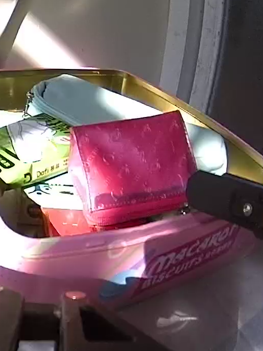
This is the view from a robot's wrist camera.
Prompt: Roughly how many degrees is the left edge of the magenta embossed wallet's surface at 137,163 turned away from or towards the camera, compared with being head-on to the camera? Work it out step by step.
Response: Normal (right, down, forward): x=0.31, y=-0.25, z=-0.92
Result: 19° towards

